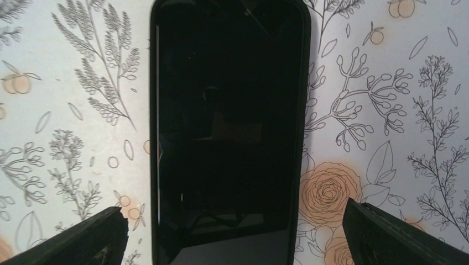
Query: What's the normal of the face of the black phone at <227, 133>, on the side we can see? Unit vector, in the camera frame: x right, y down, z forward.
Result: [0.02, 0.16, -0.99]
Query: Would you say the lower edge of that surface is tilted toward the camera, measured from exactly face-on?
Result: No.
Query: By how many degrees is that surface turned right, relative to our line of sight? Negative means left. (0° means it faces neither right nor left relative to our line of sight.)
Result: 0
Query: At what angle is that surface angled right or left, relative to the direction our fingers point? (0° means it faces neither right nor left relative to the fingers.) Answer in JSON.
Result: {"direction": "right", "degrees": 4}
